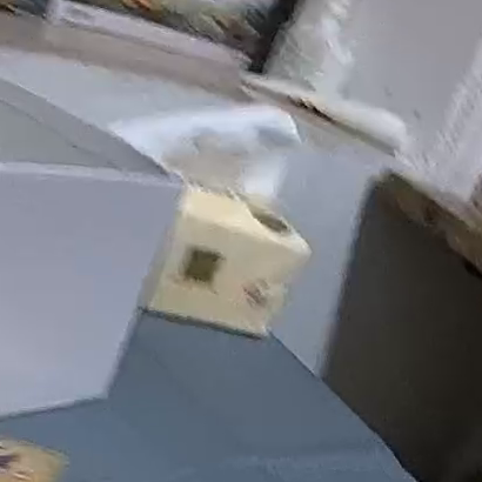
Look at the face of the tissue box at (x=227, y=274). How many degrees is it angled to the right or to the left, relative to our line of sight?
20° to the right
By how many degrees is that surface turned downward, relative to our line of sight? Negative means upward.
28
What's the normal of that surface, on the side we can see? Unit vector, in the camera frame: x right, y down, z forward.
x=0.32, y=0.40, z=-0.86
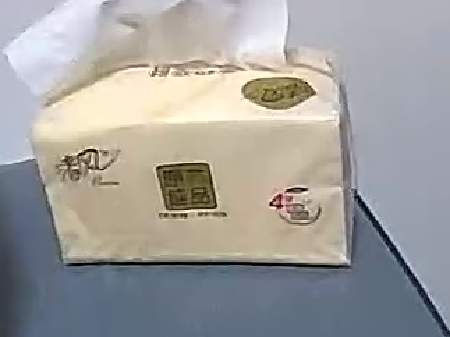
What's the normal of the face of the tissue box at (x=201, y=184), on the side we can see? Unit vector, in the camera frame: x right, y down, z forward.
x=-0.13, y=0.44, z=-0.89
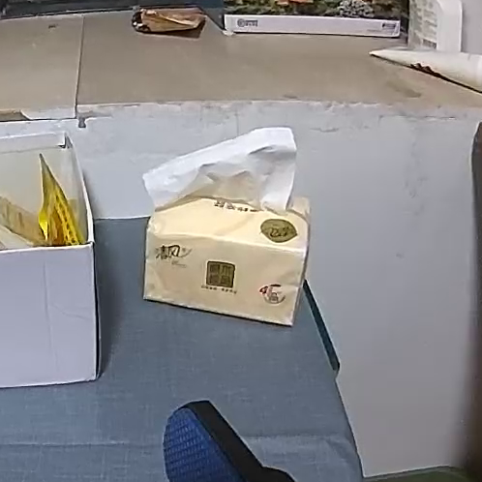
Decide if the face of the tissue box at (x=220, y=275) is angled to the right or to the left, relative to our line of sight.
to the left
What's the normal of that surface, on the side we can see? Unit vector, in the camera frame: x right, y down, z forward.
x=-0.14, y=0.50, z=-0.85
